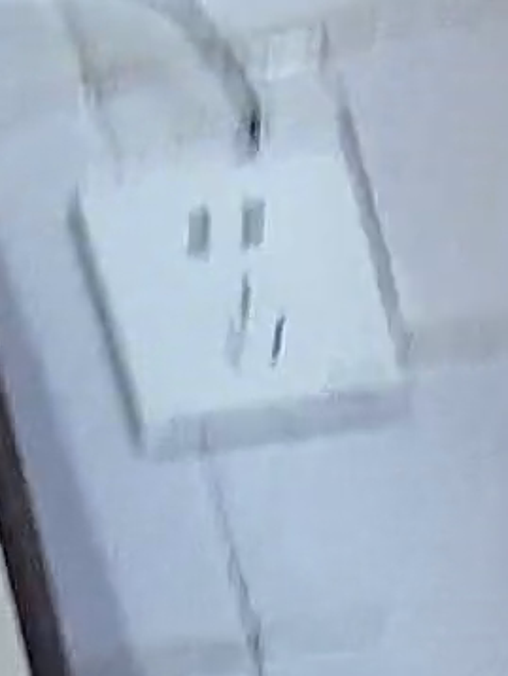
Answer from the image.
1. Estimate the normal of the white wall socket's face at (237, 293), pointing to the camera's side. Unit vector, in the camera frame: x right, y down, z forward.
(-0.20, 0.05, -0.98)
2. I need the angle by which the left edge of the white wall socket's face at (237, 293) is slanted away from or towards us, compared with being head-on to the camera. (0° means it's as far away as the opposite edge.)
away by 12 degrees
